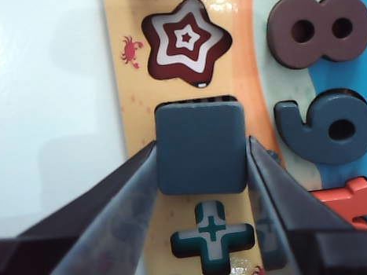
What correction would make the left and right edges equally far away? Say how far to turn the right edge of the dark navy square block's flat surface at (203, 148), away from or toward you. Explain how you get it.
Normal (right, down, forward): [-0.18, 0.18, -0.97]
Result: Turn it away from me by 7°.
